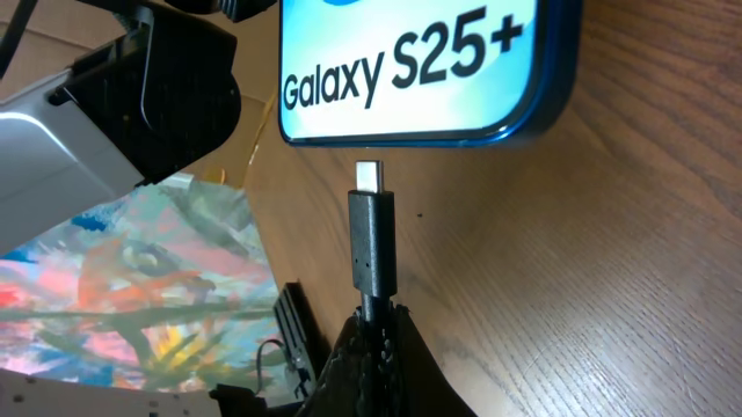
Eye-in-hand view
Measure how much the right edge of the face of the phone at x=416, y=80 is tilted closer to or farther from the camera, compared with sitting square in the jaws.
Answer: 50° closer to the camera.
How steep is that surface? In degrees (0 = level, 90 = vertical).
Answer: 10°.
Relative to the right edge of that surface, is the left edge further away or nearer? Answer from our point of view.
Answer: Further away.
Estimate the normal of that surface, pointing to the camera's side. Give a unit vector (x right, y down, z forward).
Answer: [-0.76, 0.03, -0.65]
